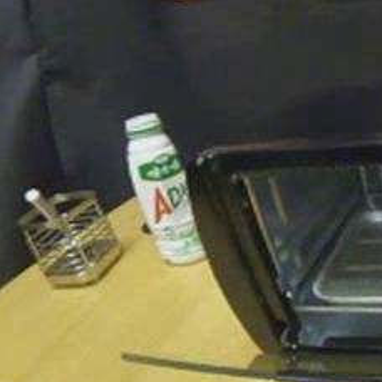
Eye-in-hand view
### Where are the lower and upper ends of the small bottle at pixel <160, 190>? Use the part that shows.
<185, 264> and <141, 114>

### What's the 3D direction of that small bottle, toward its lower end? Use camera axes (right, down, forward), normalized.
(0.25, 0.93, 0.26)

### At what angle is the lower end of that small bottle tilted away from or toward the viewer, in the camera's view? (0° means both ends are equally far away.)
Away by 14 degrees

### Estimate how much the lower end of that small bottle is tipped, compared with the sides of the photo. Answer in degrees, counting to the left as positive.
-16

